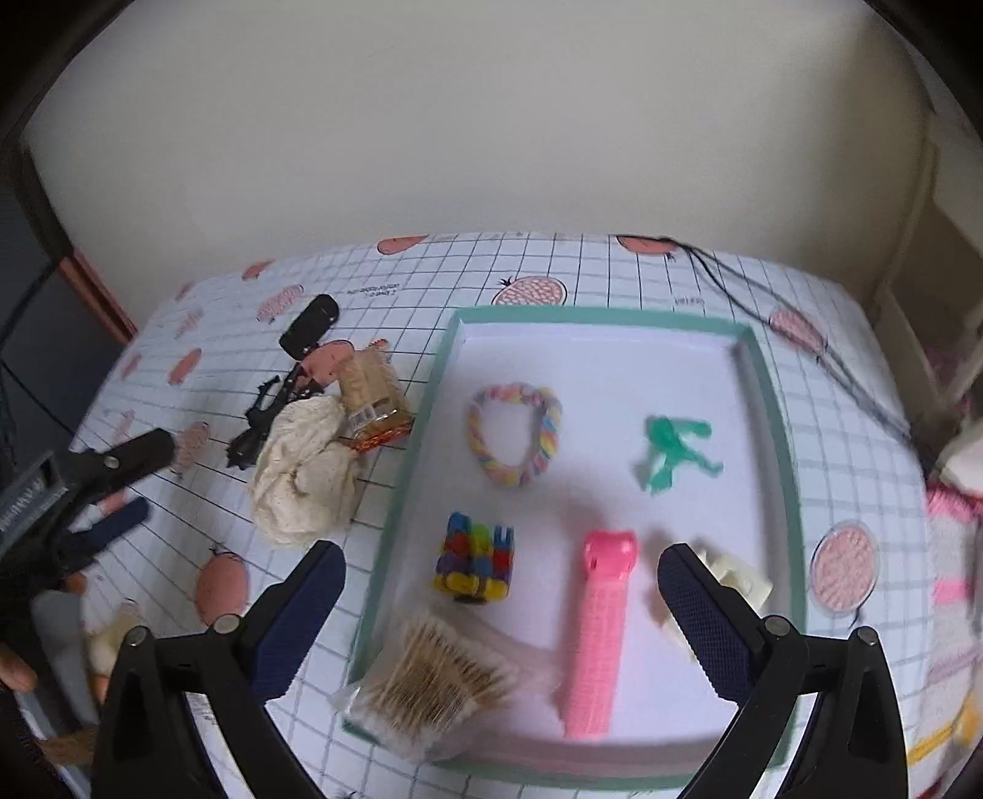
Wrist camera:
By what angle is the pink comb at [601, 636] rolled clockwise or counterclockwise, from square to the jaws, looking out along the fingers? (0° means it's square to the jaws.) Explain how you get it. Ends: upper [612, 531]; lower [581, 739]
Axis, lower to upper (right, down, forward): (0.16, -0.87, 0.47)
Fingers: (0.01, -0.17, 0.99)
Result: clockwise by 11 degrees
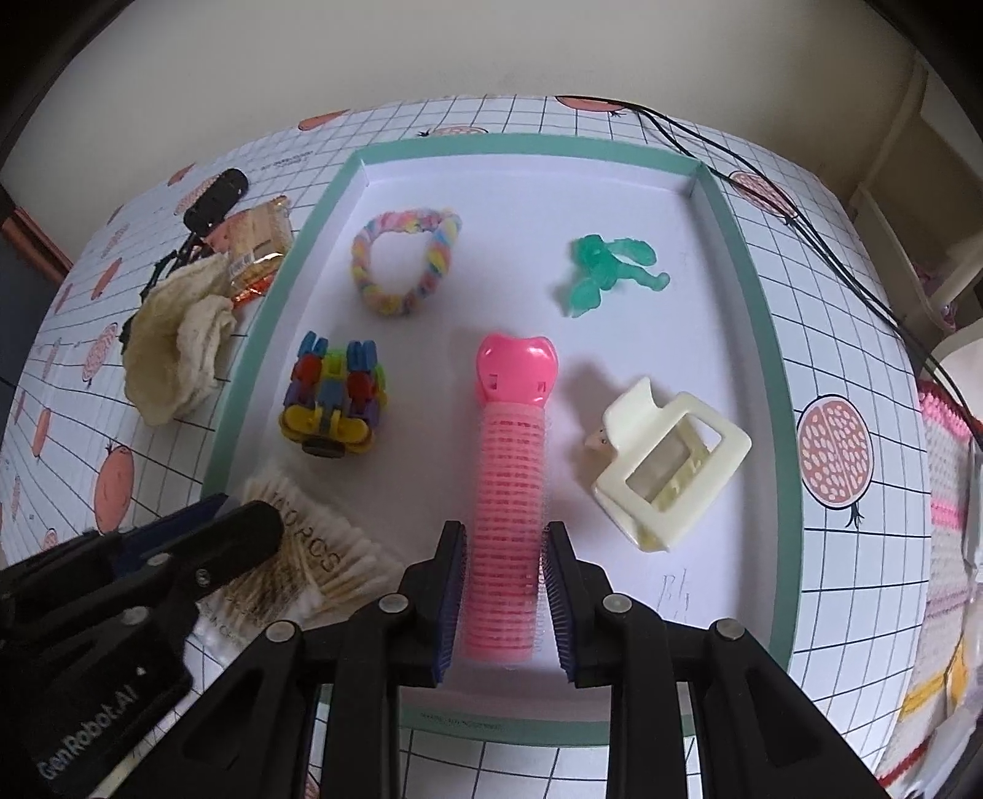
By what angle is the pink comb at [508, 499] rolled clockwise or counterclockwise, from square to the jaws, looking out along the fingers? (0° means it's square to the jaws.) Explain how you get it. Ends: upper [520, 334]; lower [495, 662]
Axis, lower to upper (right, down, forward): (0.08, -0.94, 0.32)
Fingers: (0.01, -0.17, 0.99)
Result: clockwise by 5 degrees
